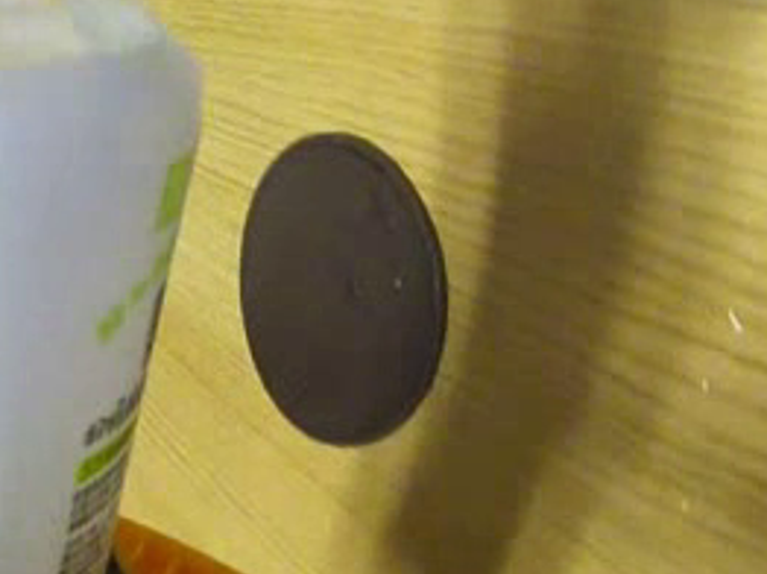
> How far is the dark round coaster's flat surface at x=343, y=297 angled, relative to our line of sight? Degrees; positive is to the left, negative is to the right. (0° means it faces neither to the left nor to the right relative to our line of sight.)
49
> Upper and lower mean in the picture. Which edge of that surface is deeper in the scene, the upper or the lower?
the lower edge
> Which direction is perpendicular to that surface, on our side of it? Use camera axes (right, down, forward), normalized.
x=-0.71, y=0.16, z=-0.68
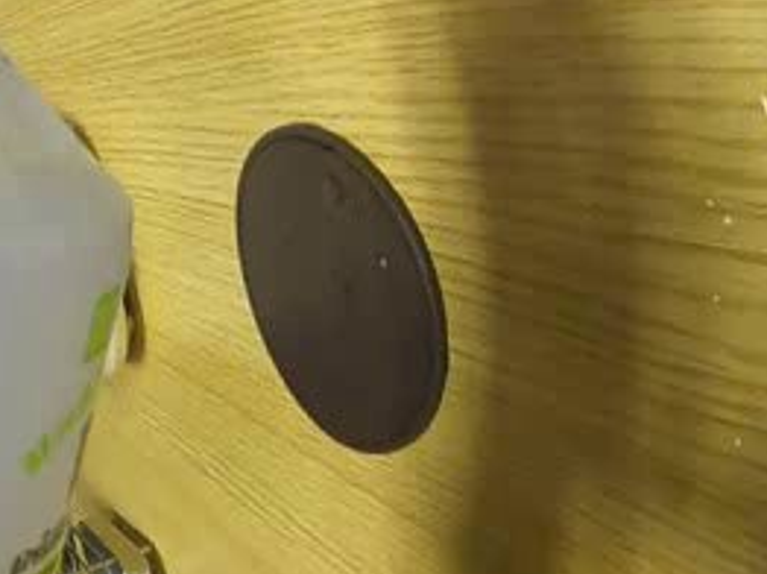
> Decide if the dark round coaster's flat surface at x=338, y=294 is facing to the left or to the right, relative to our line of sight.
to the left
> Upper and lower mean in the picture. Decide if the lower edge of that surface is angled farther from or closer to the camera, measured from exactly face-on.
farther from the camera
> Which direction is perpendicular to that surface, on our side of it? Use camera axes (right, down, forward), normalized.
x=-0.71, y=0.31, z=-0.63
